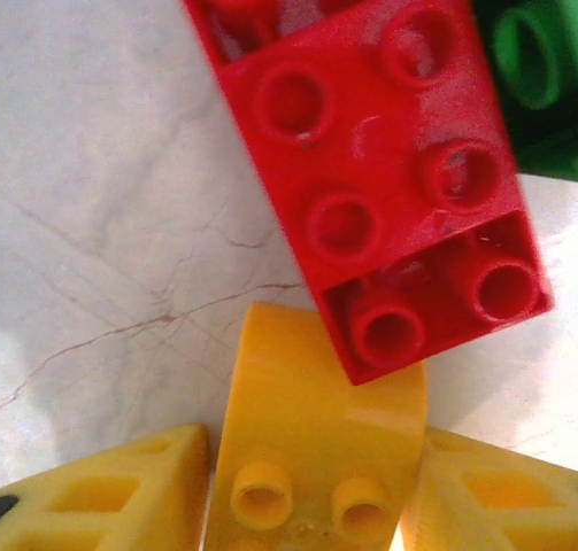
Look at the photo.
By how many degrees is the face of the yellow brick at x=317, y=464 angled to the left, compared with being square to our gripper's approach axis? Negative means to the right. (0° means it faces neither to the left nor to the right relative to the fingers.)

1

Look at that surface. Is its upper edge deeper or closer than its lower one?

closer

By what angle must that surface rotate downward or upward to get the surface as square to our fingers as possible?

turn it 12° downward

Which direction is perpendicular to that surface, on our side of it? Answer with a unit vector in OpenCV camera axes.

x=-0.04, y=0.23, z=-0.97

